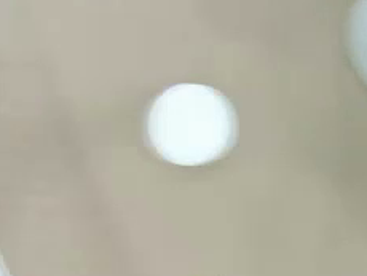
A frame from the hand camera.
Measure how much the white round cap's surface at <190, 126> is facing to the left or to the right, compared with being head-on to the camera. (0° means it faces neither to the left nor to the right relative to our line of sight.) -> Right by 19 degrees.
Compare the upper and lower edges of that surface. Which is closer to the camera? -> Lower.
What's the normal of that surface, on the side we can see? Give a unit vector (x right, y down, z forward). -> (0.31, -0.19, -0.93)
